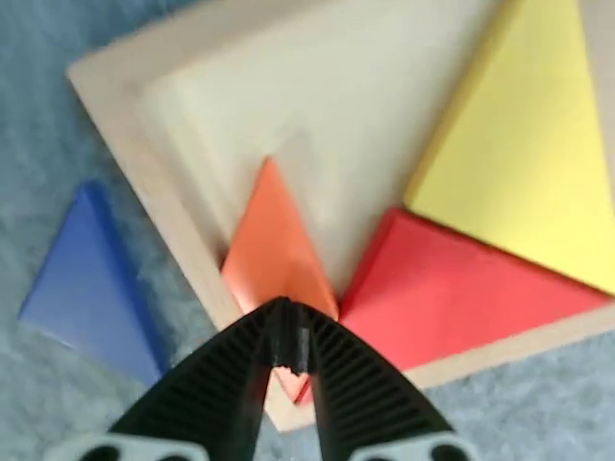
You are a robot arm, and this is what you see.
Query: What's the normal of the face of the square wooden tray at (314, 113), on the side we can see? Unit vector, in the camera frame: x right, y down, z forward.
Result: [-0.01, 0.37, -0.93]
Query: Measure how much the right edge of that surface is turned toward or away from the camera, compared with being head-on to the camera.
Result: 0 degrees
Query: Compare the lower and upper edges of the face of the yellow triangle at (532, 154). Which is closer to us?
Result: the upper edge
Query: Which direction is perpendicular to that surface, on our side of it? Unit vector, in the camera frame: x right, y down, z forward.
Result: [0.00, 0.35, -0.94]
